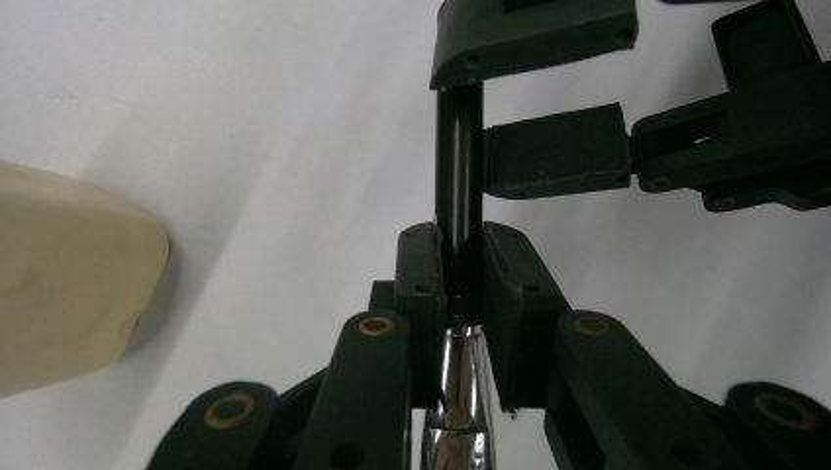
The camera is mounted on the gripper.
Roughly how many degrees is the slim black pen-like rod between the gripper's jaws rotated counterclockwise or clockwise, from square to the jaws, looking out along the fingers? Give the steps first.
Ends: upper (463, 85); lower (459, 296)
Axis, lower to upper (right, down, forward): (0.01, -0.99, -0.11)
Fingers: (0.00, -0.30, 0.95)
Result: 0 deg.
